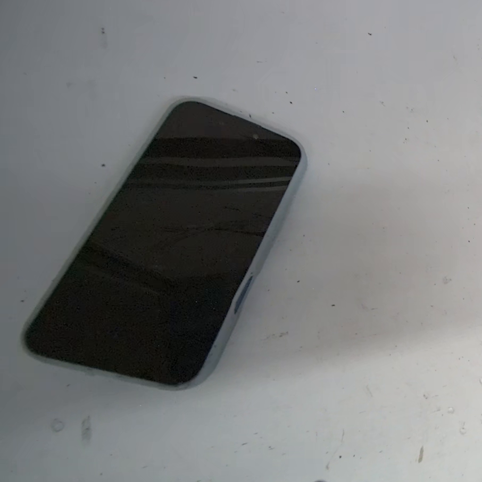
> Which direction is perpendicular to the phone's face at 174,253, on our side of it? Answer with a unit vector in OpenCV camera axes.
x=-0.23, y=-0.36, z=-0.90
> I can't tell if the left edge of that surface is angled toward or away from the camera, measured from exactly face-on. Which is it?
away from the camera
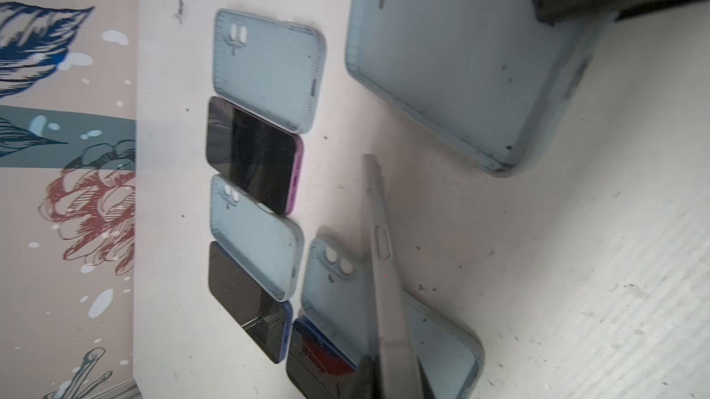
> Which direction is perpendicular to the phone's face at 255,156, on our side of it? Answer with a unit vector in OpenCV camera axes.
x=-0.63, y=0.10, z=-0.77
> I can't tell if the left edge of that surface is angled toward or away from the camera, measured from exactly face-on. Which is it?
away from the camera
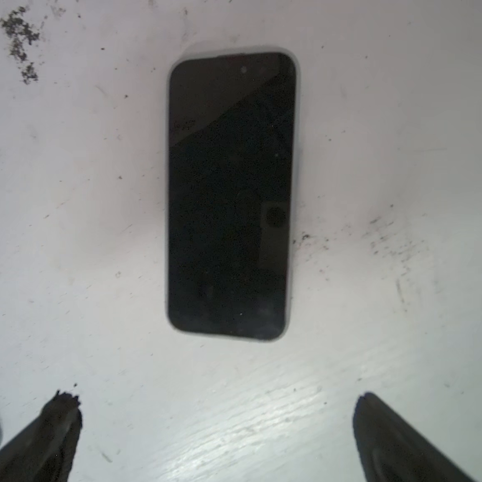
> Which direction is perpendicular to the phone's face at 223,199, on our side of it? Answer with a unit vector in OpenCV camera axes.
x=-0.13, y=0.06, z=-0.99
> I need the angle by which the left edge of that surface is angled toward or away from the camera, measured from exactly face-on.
11° away from the camera
